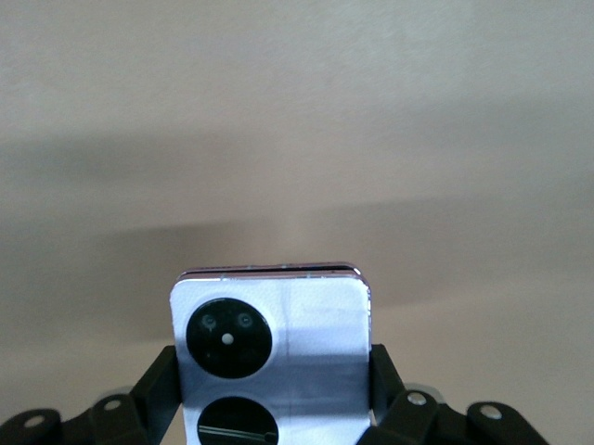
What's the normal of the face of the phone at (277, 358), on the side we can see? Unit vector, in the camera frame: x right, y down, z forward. [-0.02, 0.18, -0.98]
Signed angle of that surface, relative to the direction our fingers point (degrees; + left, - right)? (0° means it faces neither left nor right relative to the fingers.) 1
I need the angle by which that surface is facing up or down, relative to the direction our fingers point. down by 4°
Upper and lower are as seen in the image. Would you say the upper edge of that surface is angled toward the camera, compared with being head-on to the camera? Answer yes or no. yes
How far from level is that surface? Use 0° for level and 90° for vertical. 12°
